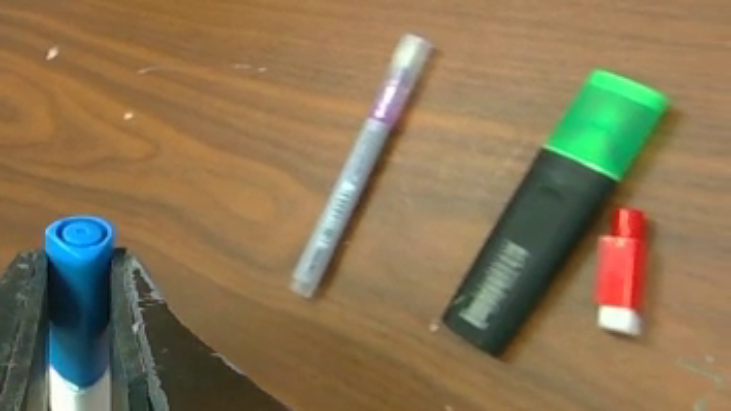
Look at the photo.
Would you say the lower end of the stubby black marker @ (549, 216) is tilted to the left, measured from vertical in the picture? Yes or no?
yes

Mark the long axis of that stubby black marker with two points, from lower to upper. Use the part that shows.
(468, 340) and (635, 82)

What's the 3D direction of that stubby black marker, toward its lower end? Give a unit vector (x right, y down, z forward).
(-0.50, 0.86, 0.07)

